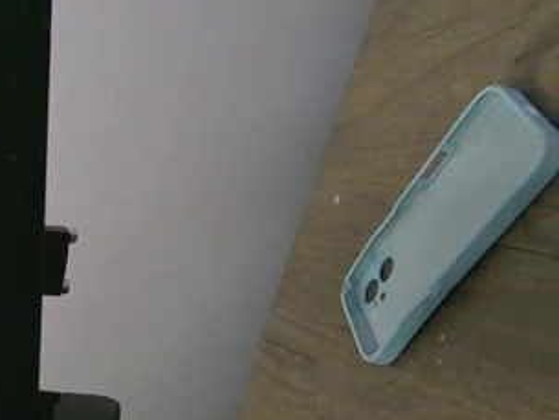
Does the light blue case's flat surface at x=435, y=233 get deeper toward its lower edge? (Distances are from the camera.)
no
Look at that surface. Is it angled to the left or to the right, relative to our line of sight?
to the left
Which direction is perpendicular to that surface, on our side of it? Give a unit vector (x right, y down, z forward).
x=-0.90, y=-0.29, z=-0.33
